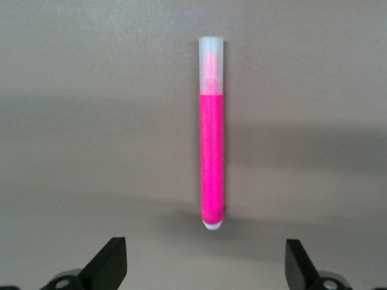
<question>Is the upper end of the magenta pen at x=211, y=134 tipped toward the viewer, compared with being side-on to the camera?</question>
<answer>Yes</answer>
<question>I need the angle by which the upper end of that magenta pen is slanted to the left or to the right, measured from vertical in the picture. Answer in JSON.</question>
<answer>{"direction": "left", "degrees": 1}</answer>
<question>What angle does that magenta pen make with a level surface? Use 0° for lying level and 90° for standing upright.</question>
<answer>2 degrees</answer>
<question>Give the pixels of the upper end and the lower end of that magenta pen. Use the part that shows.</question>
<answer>x=210, y=36 and x=213, y=230</answer>
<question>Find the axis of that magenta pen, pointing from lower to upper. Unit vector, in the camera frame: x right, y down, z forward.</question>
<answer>x=-0.03, y=-0.98, z=-0.20</answer>
